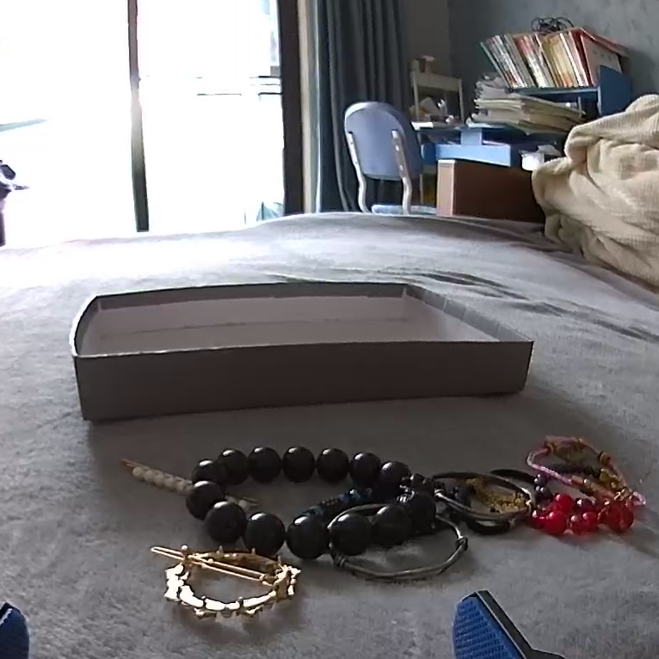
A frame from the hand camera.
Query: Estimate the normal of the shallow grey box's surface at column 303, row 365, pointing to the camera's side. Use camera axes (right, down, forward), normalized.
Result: [0.34, 0.28, -0.90]
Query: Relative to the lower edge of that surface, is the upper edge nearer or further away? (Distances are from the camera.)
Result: nearer
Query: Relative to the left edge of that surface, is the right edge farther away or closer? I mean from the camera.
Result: farther away
